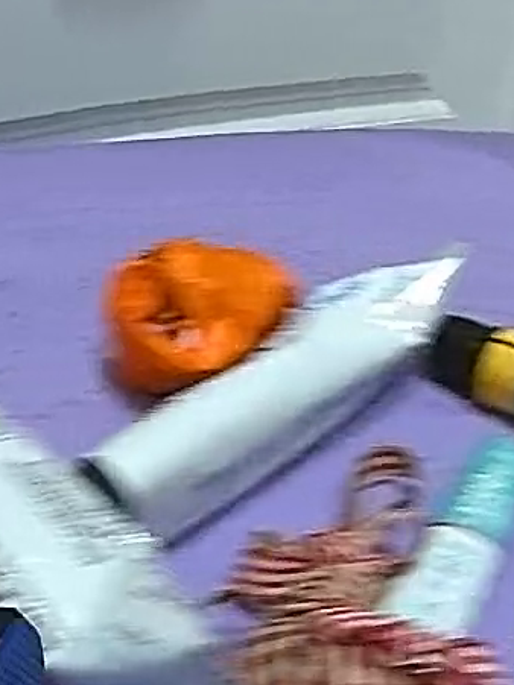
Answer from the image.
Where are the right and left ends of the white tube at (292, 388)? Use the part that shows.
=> (465, 258) and (119, 519)
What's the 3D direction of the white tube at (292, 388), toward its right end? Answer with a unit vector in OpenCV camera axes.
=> x=0.67, y=-0.46, z=0.58
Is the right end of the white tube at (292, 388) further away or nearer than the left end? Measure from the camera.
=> further away
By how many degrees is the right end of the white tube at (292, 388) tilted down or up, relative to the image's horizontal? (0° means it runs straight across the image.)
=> up by 37 deg
